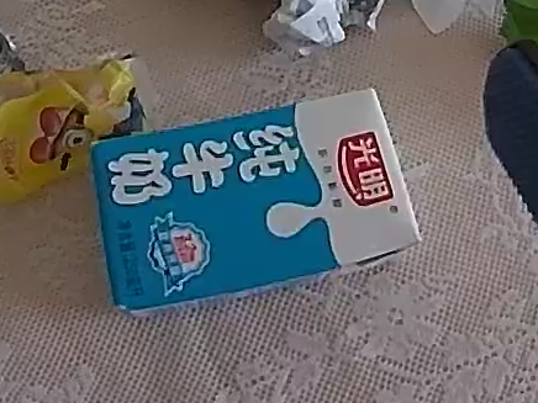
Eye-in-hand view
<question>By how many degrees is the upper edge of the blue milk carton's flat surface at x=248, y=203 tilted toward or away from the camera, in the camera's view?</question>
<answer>12 degrees away.</answer>
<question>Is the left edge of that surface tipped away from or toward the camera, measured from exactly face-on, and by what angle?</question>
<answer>1 degree toward.</answer>
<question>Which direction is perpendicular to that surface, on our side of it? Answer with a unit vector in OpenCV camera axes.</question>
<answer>[0.05, -0.21, -0.98]</answer>
